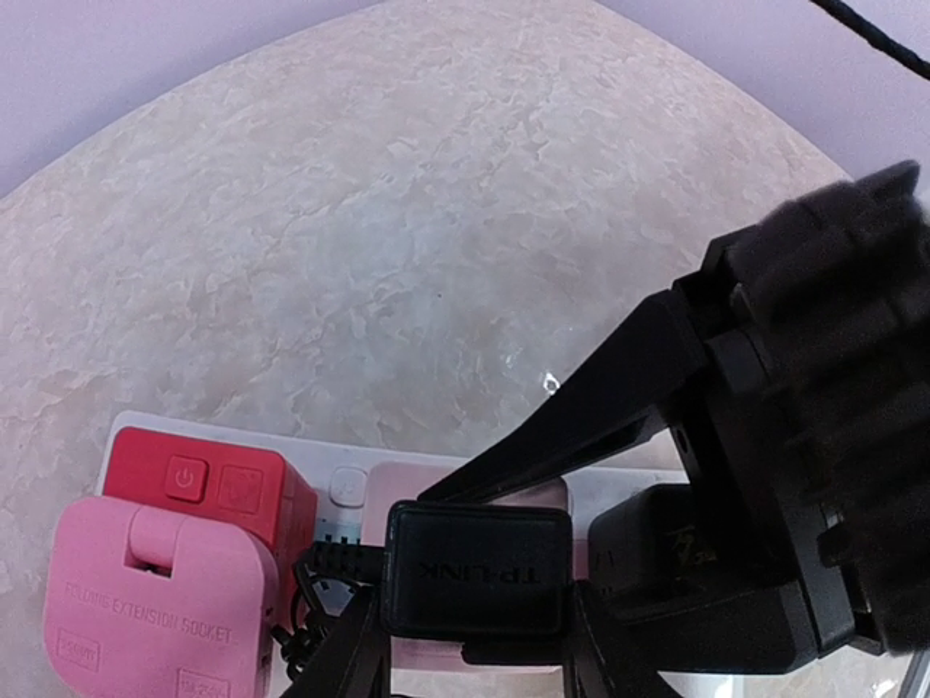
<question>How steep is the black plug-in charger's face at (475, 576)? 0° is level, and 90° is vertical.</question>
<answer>8°</answer>
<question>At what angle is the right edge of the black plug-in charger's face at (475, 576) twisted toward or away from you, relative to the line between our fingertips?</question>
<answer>2° away from me</answer>
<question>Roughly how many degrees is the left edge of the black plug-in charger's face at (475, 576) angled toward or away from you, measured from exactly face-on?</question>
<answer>2° toward me</answer>
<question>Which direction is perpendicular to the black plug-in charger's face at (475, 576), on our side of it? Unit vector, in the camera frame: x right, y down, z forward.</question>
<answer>(0.01, -0.43, -0.90)</answer>
